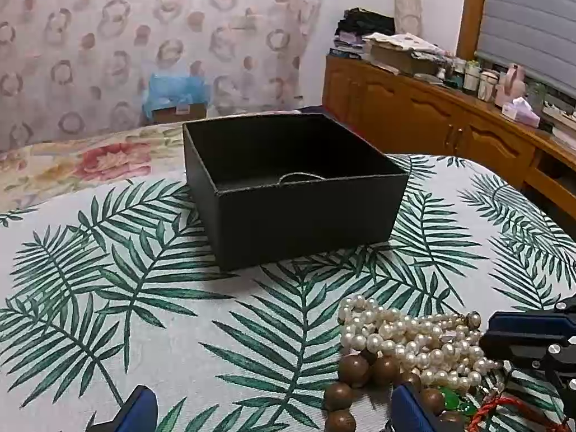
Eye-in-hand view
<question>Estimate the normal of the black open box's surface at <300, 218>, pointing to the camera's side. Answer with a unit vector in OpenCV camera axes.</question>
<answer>[0.38, 0.55, -0.74]</answer>
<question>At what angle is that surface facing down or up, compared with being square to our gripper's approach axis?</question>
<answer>down by 34°</answer>
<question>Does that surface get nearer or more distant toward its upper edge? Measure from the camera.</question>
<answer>nearer</answer>
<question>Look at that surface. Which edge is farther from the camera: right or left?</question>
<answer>the right edge</answer>
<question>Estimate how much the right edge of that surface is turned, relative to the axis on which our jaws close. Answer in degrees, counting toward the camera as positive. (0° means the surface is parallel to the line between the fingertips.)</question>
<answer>-20</answer>
